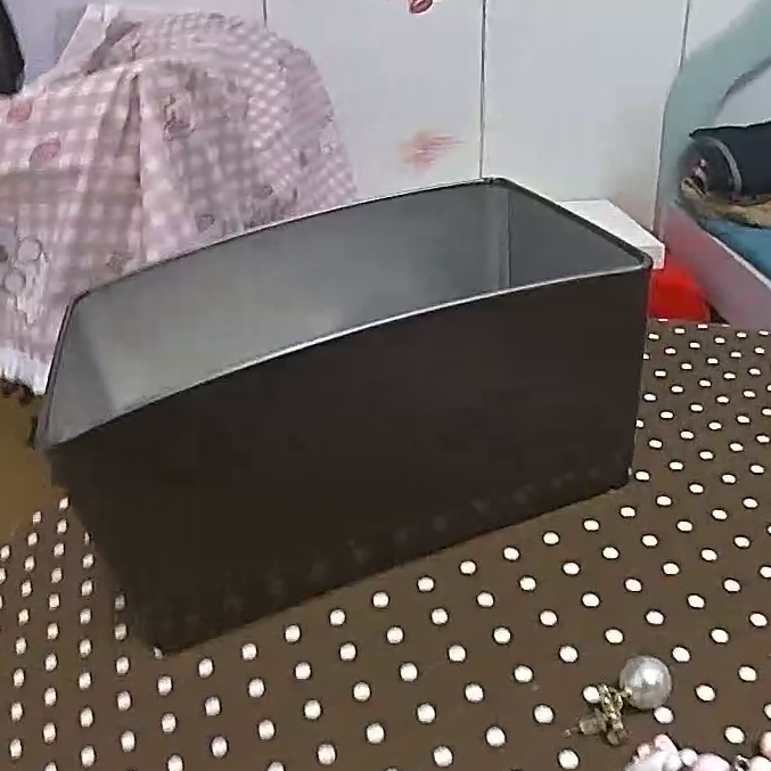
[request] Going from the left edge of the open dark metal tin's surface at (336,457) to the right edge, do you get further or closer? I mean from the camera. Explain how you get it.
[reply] Normal (right, down, forward): x=0.31, y=0.46, z=-0.83
Result: further
